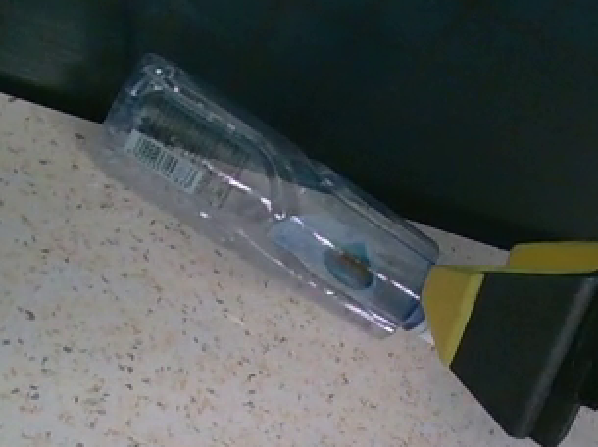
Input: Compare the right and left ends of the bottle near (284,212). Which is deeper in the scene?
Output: Right.
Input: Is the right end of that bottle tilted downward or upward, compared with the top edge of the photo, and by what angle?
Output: 33 deg down.
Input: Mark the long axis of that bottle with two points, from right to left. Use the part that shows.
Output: (433,310) and (115,101)
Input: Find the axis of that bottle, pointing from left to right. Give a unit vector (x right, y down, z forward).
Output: [0.80, 0.51, 0.31]
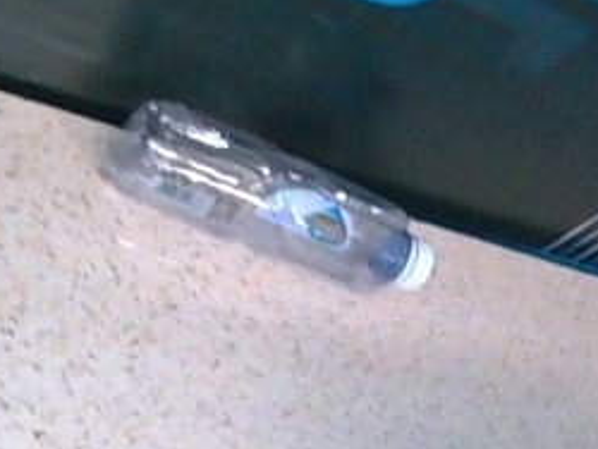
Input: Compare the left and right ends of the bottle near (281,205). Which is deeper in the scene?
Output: Right.
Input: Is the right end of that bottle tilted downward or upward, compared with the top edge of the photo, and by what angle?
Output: 24 deg down.
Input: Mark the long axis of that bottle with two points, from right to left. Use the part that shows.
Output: (430,272) and (120,132)
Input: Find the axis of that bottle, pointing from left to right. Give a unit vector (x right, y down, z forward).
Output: [0.81, 0.37, 0.46]
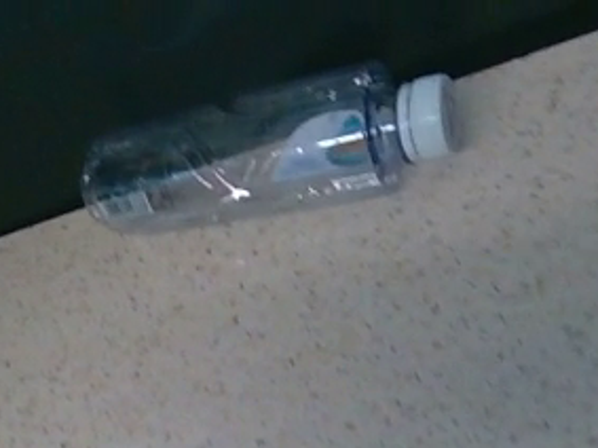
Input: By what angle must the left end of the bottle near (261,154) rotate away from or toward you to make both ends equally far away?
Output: Turn it 22 deg toward me.
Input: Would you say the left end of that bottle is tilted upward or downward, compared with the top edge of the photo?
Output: Down.
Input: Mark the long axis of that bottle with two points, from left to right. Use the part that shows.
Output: (82,191) and (453,115)
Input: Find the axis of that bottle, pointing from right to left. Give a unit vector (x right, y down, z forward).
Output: [-0.94, 0.12, 0.33]
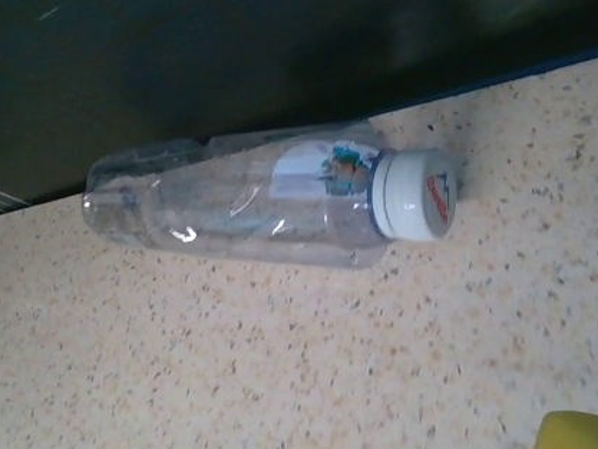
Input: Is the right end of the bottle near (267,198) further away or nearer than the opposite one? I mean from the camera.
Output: Nearer.
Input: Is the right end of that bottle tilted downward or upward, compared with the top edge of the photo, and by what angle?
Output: 0 deg.
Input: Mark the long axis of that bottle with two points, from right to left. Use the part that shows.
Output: (455,199) and (83,199)
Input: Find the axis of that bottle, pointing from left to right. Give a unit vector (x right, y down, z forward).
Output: [0.85, 0.03, -0.53]
